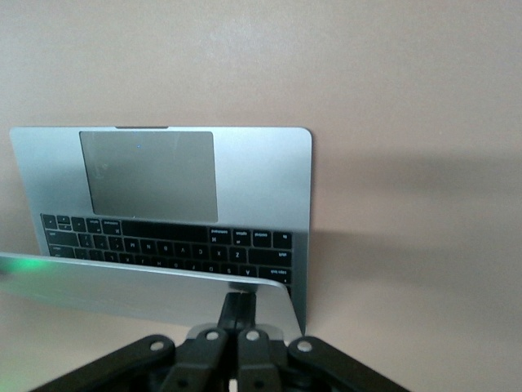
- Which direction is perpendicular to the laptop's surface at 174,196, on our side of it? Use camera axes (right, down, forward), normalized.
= x=-0.22, y=0.29, z=-0.93
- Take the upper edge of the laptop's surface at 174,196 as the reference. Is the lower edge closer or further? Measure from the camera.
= further
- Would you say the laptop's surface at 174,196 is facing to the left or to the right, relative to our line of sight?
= left
